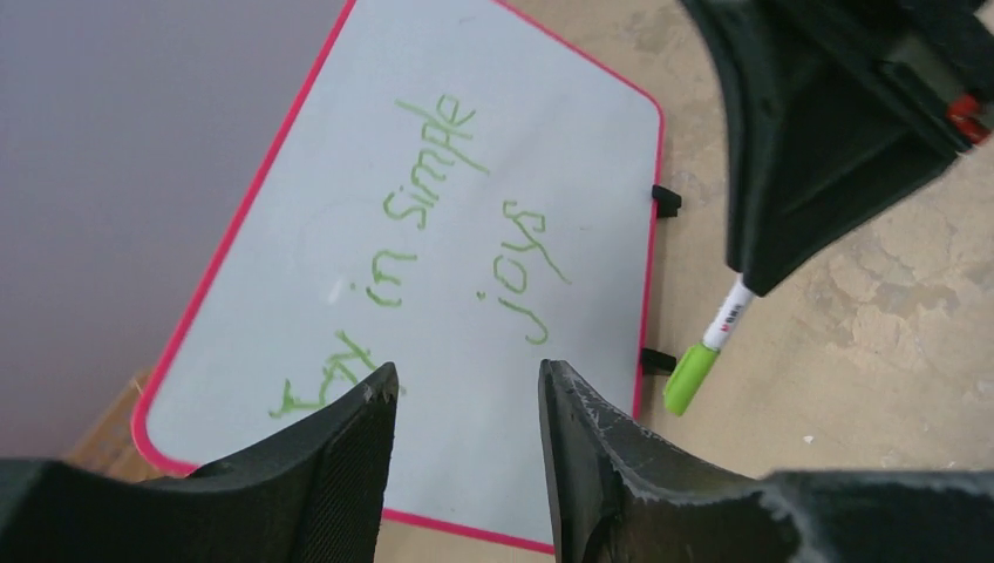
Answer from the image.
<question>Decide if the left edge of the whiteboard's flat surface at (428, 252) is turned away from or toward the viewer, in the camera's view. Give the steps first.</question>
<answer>Normal (right, down, forward): [0.44, -0.30, -0.85]
Result: Toward the viewer.</answer>
